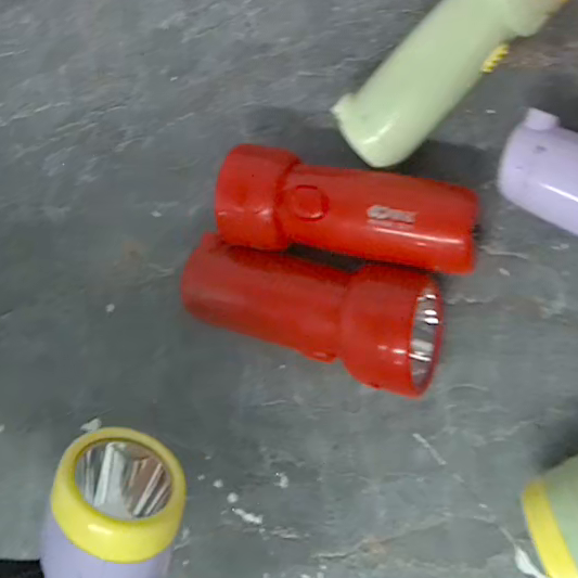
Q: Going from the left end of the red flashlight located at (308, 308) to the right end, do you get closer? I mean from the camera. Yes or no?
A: yes
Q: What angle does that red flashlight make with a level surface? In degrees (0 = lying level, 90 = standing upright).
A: 6 degrees
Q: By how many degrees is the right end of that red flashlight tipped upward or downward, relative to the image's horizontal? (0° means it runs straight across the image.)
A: 16 degrees down
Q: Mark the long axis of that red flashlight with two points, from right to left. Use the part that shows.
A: (439, 346) and (182, 271)
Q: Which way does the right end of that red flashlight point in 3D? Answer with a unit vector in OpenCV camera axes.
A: x=0.84, y=0.20, z=-0.51
